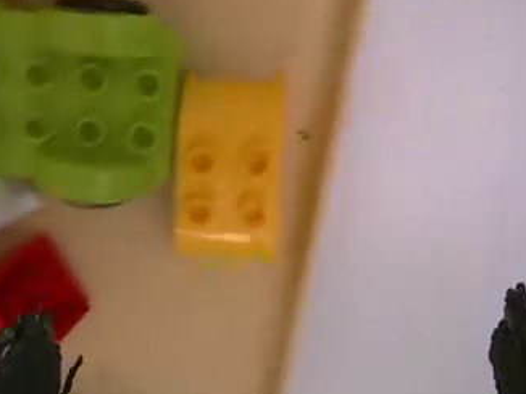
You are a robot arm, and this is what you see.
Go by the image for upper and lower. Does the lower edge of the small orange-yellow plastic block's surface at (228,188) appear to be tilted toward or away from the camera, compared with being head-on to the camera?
away

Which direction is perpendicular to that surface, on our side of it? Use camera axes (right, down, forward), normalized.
(0.04, 0.31, -0.95)

